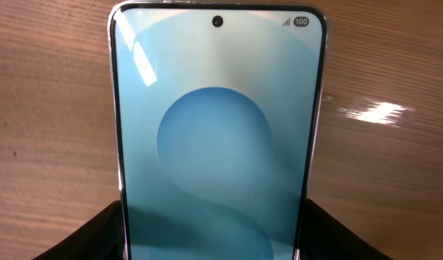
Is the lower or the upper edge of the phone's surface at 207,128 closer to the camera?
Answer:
The upper edge.
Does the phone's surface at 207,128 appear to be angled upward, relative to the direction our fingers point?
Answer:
Yes.
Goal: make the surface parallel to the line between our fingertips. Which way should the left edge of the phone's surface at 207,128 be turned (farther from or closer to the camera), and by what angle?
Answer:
0°.
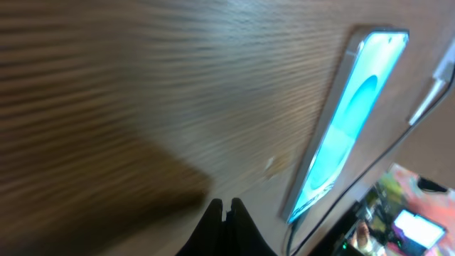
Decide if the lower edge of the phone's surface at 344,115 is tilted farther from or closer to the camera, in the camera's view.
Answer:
Farther from the camera.
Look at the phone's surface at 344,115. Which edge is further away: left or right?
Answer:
The right edge.
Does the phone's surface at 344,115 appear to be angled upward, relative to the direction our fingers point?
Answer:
No.
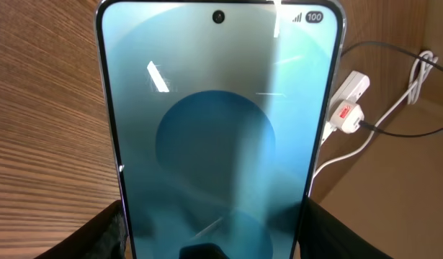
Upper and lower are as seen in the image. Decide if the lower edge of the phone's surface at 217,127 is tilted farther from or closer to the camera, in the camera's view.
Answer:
Farther from the camera.
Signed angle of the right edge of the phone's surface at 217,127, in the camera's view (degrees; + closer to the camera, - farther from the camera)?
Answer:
-1
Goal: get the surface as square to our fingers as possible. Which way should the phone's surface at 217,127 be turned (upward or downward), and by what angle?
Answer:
Turn it downward by 6°.
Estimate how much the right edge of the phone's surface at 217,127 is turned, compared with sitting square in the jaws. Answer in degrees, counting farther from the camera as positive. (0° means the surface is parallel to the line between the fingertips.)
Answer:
0
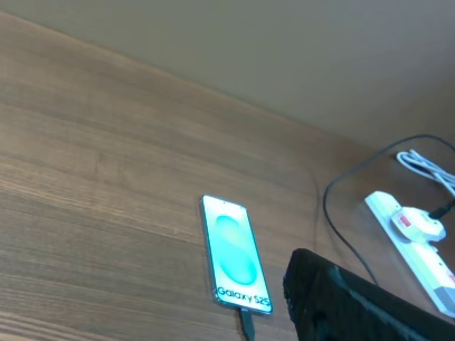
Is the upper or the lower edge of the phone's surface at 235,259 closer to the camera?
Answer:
The lower edge.
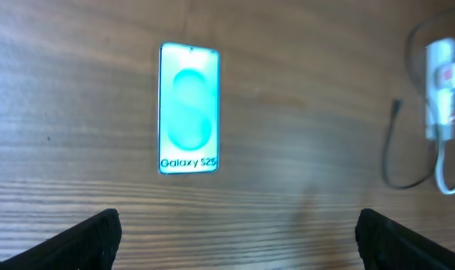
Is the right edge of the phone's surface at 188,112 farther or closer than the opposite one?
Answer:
Farther.
